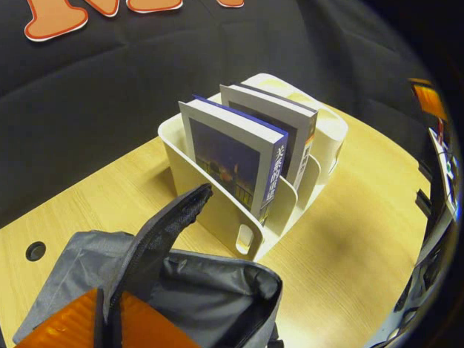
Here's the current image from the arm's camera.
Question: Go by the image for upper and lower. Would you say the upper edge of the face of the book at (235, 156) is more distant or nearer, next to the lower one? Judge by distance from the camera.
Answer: Nearer.

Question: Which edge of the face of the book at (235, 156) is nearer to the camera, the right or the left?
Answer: Right.

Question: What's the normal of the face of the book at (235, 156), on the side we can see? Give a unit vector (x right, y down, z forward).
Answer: [-0.70, 0.46, -0.55]

